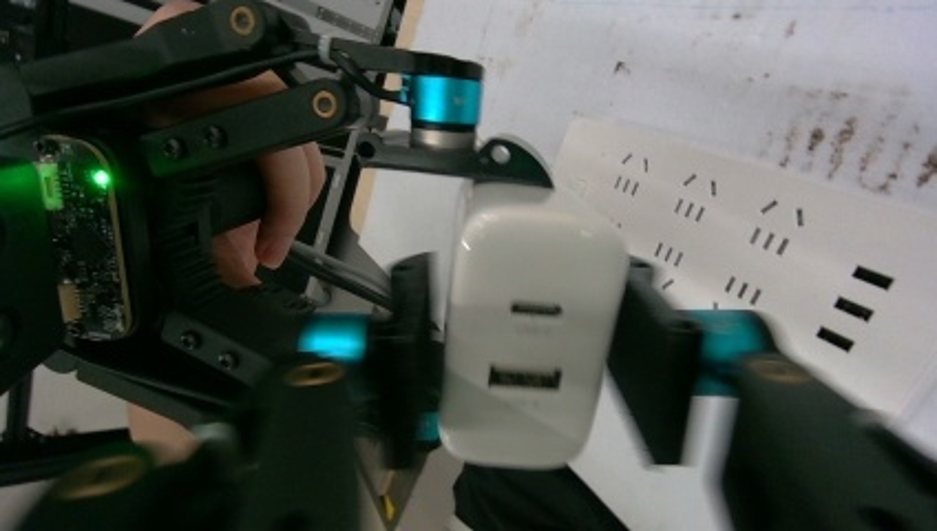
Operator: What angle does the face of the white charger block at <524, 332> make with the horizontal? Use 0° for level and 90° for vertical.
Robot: 56°
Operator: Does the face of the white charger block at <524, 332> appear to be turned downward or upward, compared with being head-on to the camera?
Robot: down
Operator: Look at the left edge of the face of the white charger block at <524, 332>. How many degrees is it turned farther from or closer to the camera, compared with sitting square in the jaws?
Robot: closer by 1°
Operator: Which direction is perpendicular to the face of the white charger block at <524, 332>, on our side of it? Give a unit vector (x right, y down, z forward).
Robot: [0.02, 0.28, -0.96]
